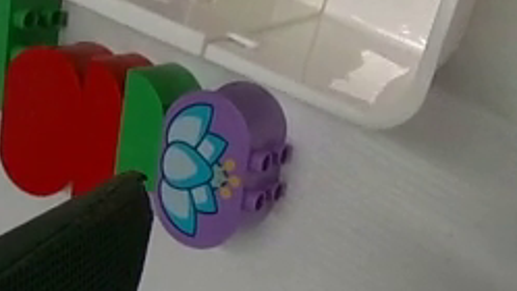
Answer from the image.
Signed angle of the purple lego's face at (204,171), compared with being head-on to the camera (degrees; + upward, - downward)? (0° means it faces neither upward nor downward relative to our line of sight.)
-14
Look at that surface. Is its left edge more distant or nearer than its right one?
More distant
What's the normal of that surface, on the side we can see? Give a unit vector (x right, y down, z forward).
x=-0.43, y=0.18, z=-0.88
